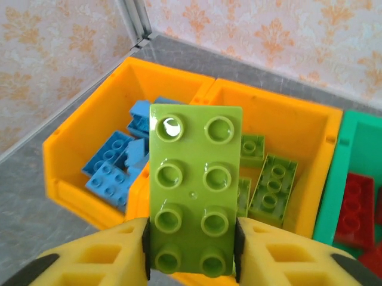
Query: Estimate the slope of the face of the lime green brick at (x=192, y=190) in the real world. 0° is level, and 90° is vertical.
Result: 40 deg.
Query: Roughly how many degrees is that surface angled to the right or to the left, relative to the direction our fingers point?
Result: 3 deg left.
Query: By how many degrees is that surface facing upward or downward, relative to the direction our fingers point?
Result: 21 deg up.
